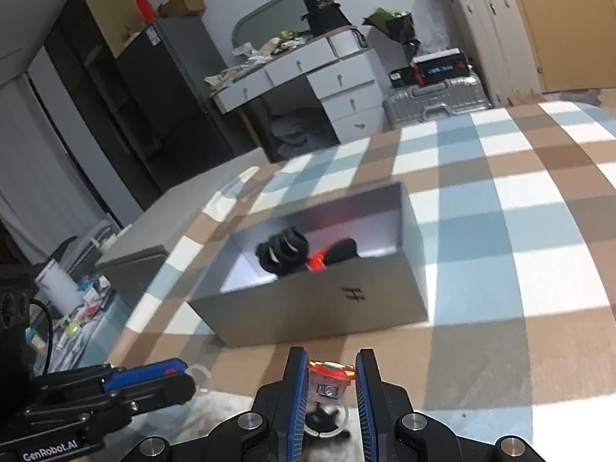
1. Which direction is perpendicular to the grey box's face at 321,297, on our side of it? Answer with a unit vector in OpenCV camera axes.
[-0.22, 0.55, -0.80]
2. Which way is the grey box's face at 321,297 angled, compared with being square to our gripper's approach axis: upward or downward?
Down
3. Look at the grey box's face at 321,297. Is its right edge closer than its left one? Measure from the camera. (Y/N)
Y
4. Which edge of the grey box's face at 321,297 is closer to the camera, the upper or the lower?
Upper
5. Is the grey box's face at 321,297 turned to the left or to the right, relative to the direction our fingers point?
Left
